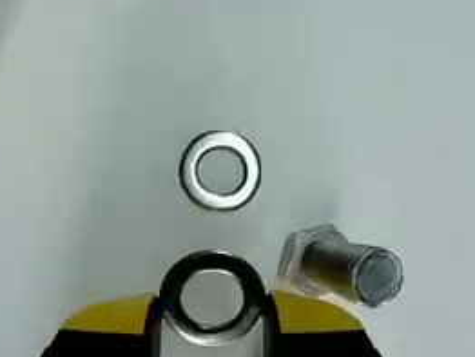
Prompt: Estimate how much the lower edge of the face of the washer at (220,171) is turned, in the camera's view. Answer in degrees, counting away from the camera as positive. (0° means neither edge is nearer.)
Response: -8

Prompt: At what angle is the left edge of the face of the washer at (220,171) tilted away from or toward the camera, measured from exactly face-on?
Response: 2 degrees toward the camera

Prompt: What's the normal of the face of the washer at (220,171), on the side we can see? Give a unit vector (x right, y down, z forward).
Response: x=0.08, y=-0.11, z=-0.99

